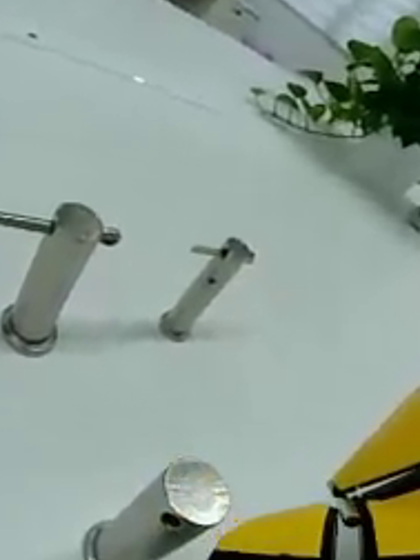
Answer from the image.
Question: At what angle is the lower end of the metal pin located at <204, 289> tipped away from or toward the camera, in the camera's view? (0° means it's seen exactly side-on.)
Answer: Away from the camera by 34°.

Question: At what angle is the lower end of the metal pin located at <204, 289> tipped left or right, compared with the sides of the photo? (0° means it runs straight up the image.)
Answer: Left by 38°.

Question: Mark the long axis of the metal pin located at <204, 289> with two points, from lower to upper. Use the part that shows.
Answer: <167, 337> and <242, 242>

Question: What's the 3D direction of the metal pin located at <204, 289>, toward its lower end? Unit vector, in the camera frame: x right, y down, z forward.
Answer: [-0.53, 0.66, 0.53]

